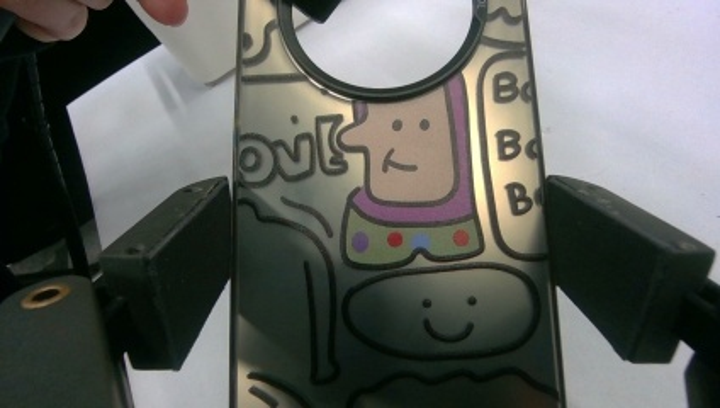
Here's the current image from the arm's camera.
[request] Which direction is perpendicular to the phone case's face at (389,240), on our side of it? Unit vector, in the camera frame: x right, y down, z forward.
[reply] x=-0.03, y=-0.09, z=-1.00
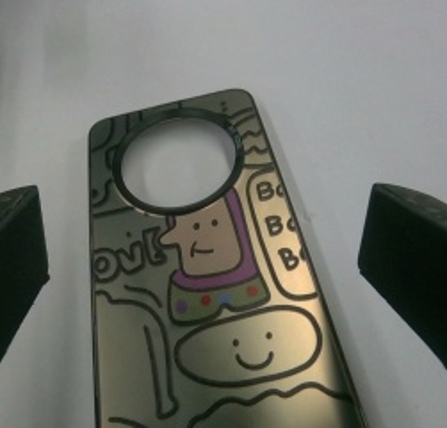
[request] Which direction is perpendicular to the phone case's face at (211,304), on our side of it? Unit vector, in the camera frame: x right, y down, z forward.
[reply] x=-0.06, y=-0.49, z=-0.87
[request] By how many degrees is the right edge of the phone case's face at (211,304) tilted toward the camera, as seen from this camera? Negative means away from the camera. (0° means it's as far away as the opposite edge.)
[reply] 5
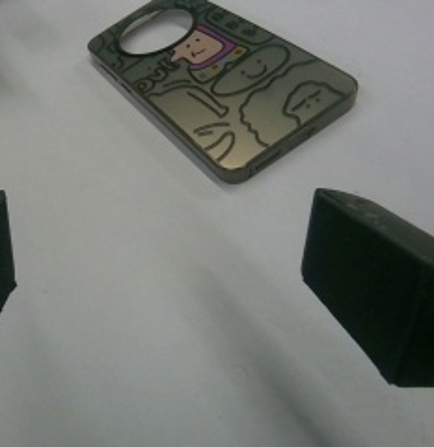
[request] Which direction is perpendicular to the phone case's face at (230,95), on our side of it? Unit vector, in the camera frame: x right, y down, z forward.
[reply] x=-0.13, y=-0.52, z=-0.85
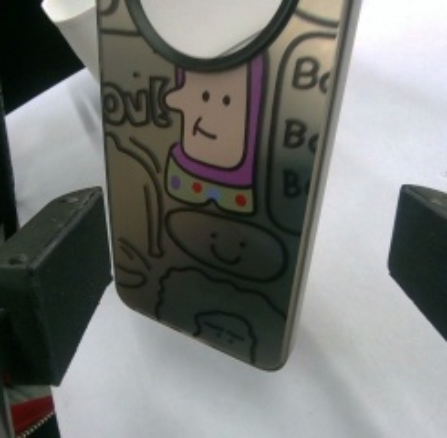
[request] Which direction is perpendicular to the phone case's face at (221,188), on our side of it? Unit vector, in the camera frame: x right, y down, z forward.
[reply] x=-0.44, y=0.32, z=-0.84
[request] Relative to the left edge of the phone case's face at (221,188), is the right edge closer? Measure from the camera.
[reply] Yep
